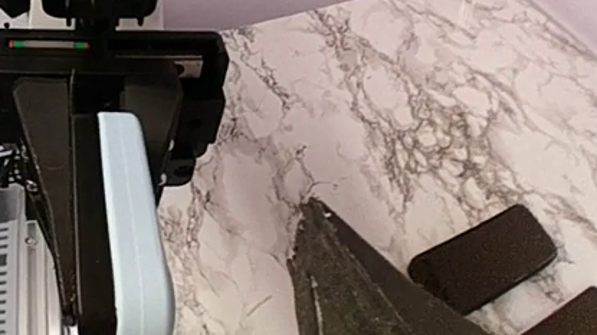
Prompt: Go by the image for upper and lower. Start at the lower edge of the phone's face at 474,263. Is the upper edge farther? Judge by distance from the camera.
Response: yep

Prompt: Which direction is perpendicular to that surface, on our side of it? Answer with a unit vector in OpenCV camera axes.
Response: x=0.06, y=-0.62, z=-0.79

